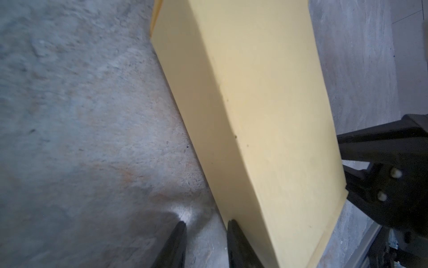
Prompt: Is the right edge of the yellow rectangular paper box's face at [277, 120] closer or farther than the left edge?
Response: farther

